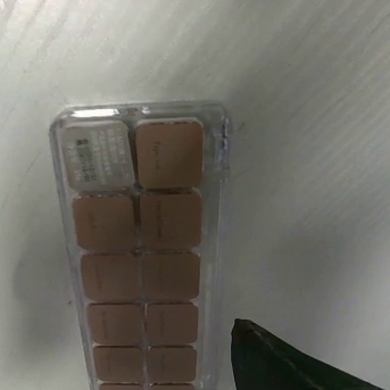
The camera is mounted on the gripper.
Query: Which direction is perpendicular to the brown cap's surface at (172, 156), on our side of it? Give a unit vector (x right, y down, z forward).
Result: x=0.02, y=0.45, z=-0.89
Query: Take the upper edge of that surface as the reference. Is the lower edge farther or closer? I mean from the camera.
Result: Farther.
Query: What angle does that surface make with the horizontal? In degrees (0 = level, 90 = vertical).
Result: 4 degrees.
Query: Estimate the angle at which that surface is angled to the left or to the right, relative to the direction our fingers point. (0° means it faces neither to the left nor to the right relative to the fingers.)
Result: 6 degrees to the left.
